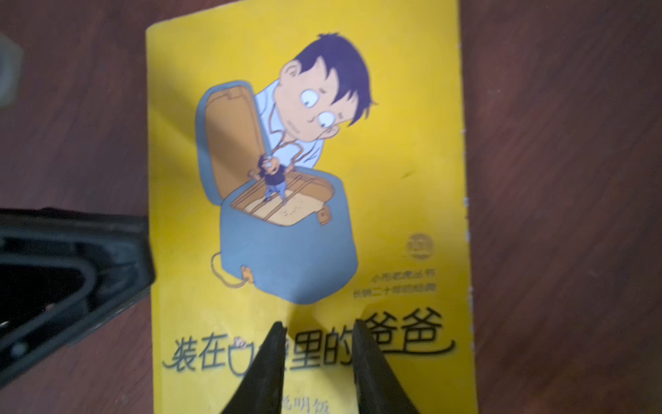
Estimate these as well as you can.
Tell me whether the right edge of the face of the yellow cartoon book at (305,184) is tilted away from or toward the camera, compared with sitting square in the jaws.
Toward.

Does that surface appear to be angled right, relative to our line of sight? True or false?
False.

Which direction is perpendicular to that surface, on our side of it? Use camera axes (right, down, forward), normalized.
x=-0.21, y=-0.03, z=-0.98

